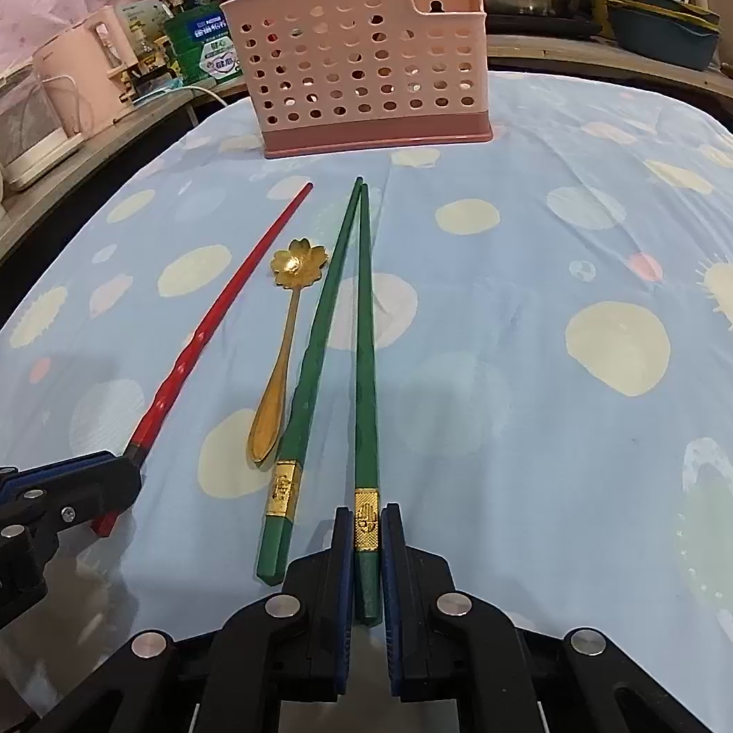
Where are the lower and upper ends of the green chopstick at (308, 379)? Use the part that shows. (267, 584) and (360, 177)
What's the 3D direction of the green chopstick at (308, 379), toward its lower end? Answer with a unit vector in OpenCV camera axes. [-0.10, 0.76, -0.64]
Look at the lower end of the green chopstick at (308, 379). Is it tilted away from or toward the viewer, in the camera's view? Toward
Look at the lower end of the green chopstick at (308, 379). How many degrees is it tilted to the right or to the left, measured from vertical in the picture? Left by 13°
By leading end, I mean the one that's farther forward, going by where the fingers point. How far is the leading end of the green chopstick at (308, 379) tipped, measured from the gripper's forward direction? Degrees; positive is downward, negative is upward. -42
